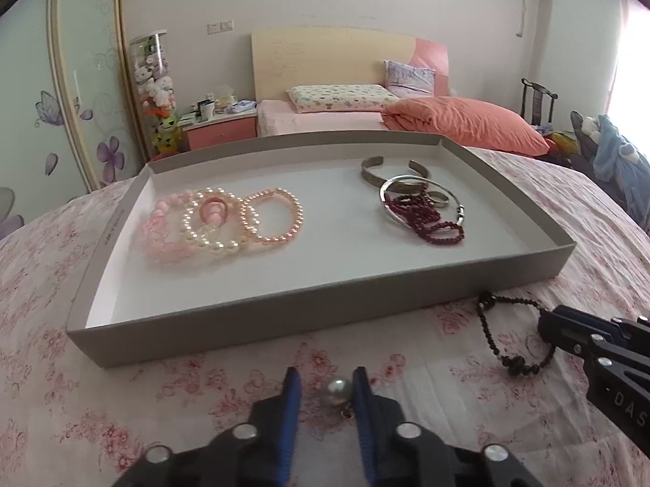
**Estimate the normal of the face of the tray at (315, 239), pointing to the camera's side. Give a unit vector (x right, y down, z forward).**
[0.02, -0.76, -0.65]

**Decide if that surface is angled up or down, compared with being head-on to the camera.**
Up.

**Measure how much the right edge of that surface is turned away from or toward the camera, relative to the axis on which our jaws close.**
0°.

